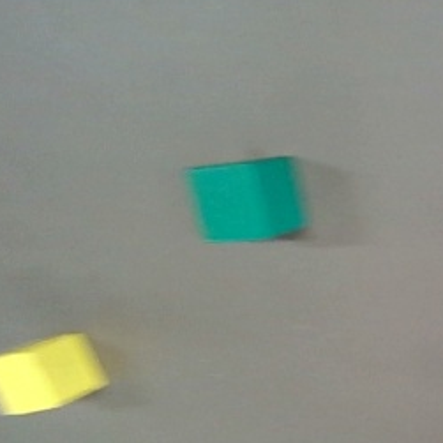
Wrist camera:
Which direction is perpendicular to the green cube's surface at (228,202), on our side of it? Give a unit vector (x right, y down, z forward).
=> (-0.57, 0.21, -0.79)
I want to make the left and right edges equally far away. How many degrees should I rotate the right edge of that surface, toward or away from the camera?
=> turn it 35 deg away from the camera
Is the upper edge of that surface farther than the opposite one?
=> no
